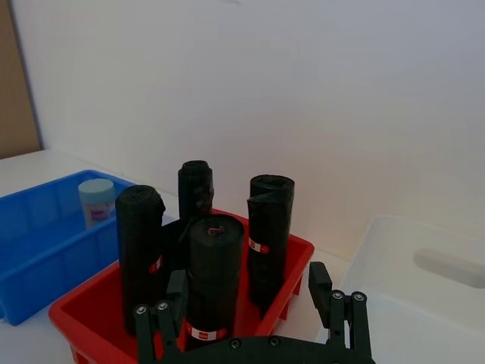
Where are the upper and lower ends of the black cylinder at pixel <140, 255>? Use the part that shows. <139, 185> and <142, 332>
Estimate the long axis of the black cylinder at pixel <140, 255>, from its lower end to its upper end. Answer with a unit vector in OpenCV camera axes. [0.13, -0.90, -0.41]
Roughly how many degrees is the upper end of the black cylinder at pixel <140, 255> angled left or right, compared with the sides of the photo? Left by 1 degree
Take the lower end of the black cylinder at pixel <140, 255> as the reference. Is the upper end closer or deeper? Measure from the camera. Closer
